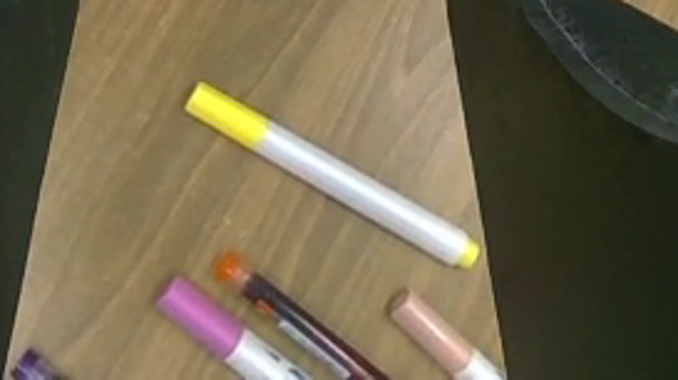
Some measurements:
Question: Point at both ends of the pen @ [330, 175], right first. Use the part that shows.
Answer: [476, 260] and [192, 94]

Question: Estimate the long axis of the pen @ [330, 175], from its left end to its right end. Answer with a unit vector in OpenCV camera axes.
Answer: (0.86, 0.47, 0.19)

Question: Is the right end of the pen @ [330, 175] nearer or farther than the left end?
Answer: Farther

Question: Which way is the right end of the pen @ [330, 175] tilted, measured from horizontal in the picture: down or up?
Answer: Down

